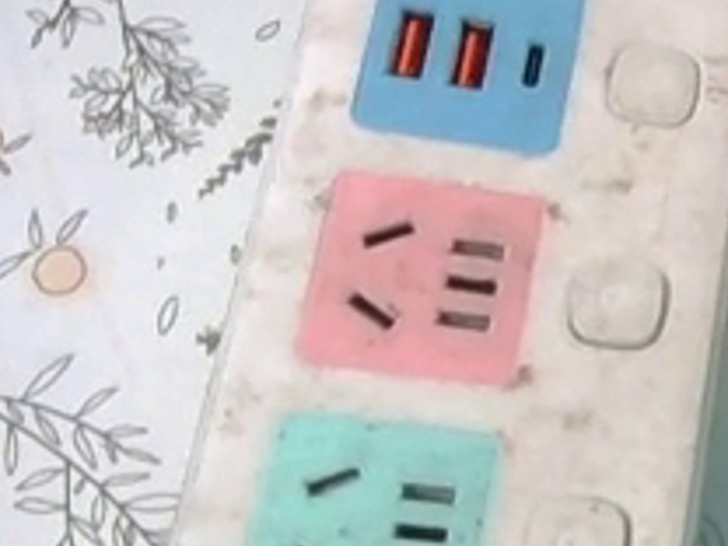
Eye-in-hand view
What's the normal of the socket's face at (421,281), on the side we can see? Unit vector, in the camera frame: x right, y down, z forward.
[-0.18, -0.31, -0.93]
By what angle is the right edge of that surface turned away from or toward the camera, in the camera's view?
Toward the camera by 9°
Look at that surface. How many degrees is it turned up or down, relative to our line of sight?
Up by 18°
